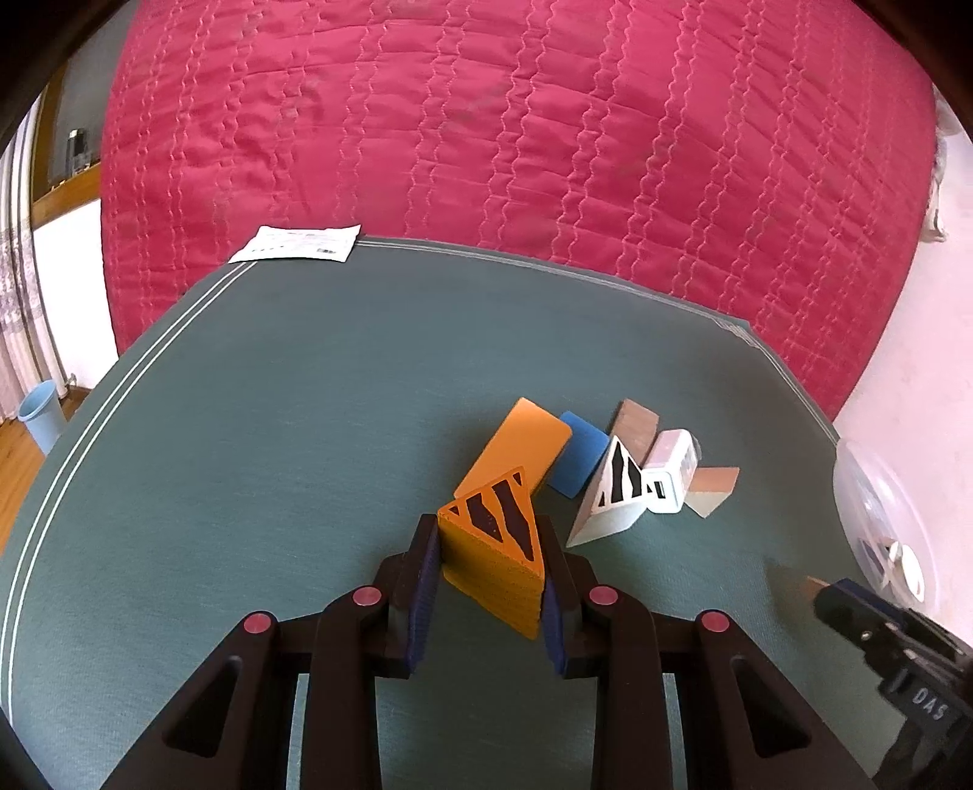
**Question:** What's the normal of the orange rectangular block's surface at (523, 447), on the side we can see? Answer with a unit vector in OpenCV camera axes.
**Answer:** (-0.30, -0.34, -0.89)

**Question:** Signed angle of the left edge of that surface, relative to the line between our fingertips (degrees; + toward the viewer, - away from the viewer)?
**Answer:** -18

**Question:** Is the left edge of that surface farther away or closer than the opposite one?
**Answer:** farther away

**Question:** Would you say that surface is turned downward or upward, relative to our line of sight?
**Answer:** up

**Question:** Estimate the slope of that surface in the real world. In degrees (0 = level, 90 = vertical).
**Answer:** 41 degrees

